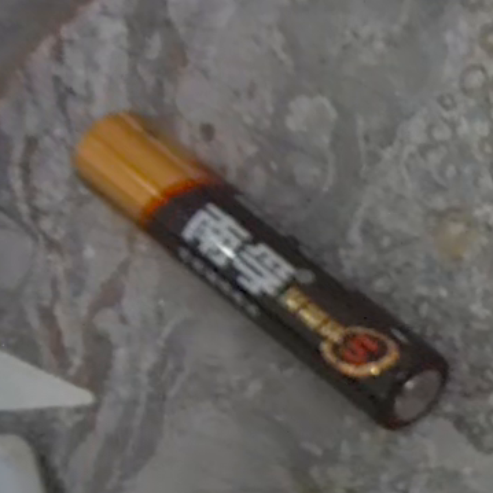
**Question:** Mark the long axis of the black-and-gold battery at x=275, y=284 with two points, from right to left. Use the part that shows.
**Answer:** x=427, y=411 and x=90, y=129

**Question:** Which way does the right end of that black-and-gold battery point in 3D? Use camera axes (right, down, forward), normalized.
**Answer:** [0.62, 0.55, -0.56]

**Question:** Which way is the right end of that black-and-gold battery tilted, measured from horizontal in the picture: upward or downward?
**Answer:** Down

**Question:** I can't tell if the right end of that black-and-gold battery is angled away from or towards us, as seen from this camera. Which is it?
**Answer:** Towards

